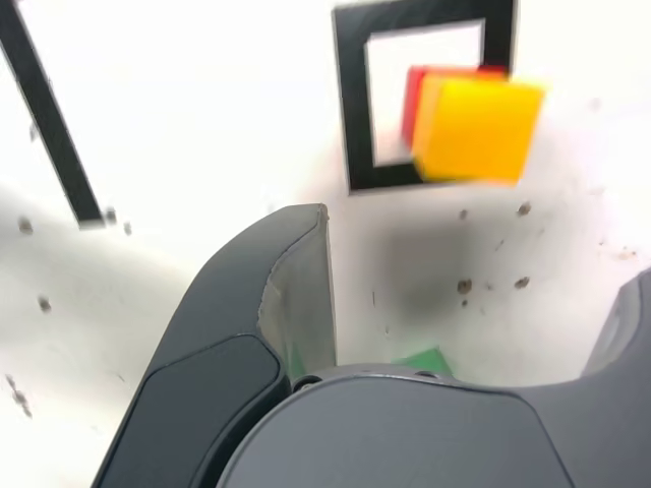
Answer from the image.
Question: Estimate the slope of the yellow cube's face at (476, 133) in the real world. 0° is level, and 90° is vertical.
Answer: 2 degrees

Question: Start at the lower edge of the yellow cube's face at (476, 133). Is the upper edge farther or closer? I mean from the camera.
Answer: closer

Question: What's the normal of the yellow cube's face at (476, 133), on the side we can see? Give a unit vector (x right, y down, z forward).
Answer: (-0.08, 0.42, -0.91)

